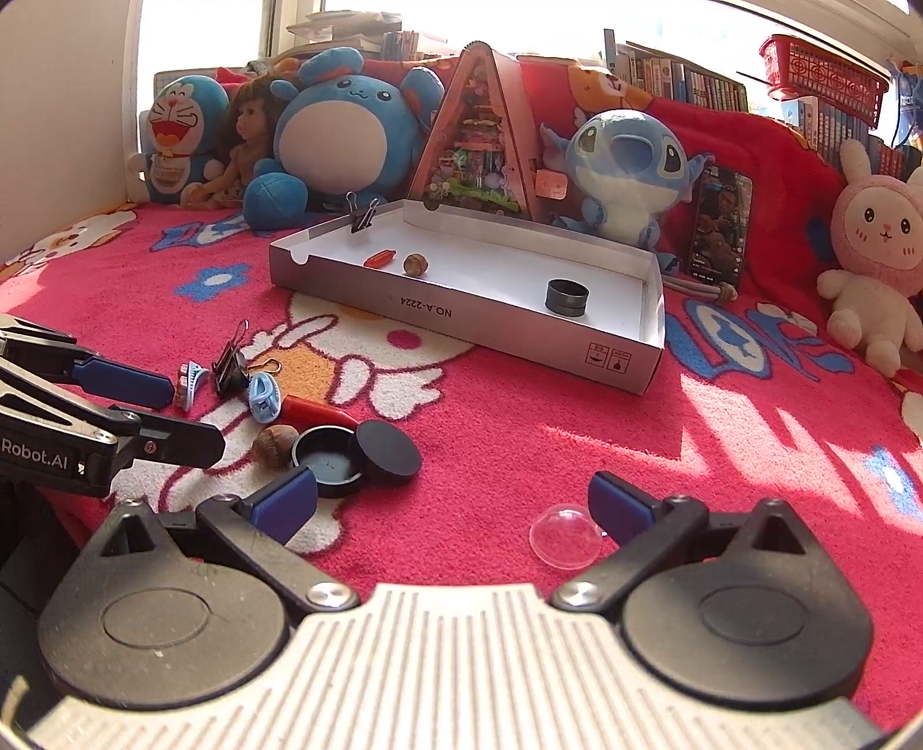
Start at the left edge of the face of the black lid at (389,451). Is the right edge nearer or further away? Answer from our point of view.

further away

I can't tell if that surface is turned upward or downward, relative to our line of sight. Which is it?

up

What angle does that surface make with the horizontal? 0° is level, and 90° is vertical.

24 degrees

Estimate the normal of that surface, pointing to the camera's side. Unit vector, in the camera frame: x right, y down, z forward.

[0.48, -0.75, -0.46]

